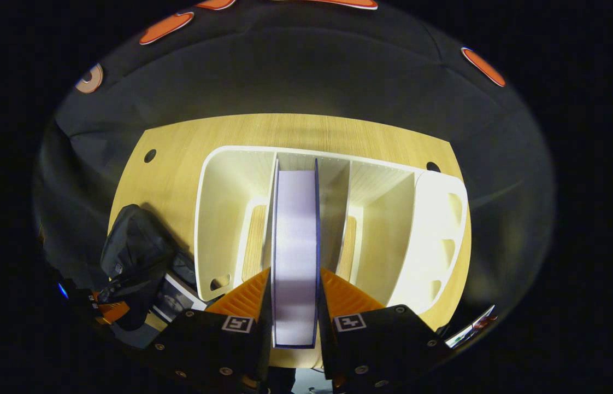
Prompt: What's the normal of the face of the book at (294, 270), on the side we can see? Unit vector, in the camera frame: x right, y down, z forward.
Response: (0.05, -0.32, -0.94)

